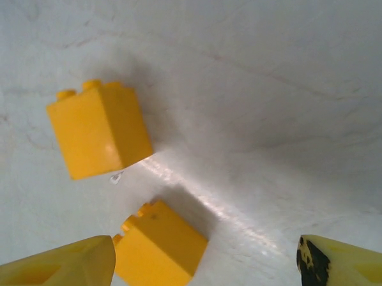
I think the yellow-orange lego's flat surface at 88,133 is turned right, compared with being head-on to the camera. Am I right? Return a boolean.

false

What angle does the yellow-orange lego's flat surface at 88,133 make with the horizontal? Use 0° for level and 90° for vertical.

1°

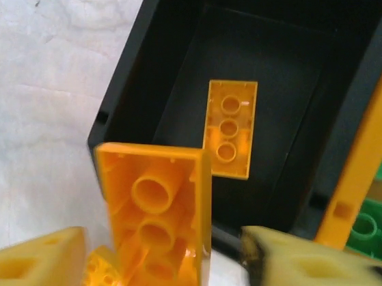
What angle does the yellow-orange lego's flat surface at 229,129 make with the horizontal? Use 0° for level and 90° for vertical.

2°

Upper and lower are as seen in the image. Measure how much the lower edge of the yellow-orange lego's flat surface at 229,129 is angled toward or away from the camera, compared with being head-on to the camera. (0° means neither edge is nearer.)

toward the camera by 8°

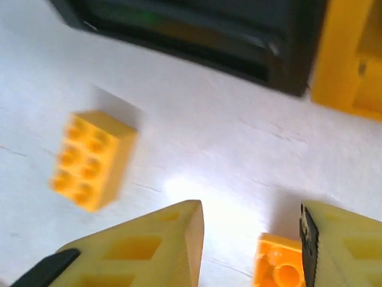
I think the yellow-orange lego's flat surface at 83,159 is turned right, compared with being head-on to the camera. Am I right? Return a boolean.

false

